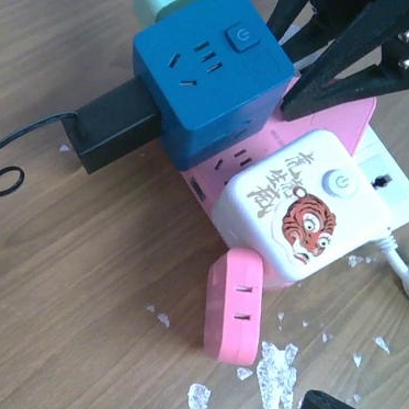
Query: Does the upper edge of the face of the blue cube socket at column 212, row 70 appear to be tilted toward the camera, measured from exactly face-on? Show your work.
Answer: Normal (right, down, forward): [0.11, -0.25, -0.96]
Result: No
